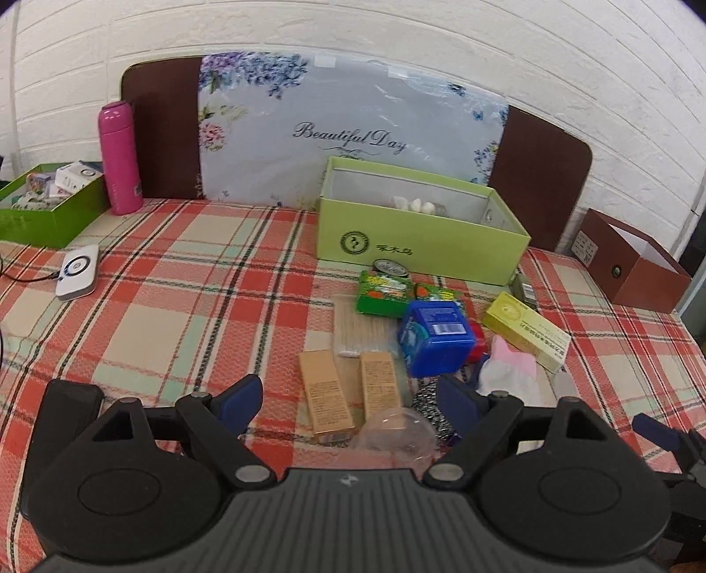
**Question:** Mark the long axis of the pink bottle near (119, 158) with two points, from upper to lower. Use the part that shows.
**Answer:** (113, 102) and (129, 213)

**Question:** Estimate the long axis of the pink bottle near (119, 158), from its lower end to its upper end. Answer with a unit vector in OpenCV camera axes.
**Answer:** (0.16, -0.74, -0.66)

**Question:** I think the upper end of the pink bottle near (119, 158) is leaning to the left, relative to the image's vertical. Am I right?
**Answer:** yes

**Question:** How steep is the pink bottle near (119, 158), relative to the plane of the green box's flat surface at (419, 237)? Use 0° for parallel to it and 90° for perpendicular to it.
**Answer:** 0 deg

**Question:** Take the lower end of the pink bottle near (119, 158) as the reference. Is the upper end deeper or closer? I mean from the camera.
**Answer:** closer

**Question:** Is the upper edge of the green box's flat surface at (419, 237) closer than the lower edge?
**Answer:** yes

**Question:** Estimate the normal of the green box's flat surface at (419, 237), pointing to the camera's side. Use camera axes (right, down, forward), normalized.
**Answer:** (-0.02, 0.67, -0.75)

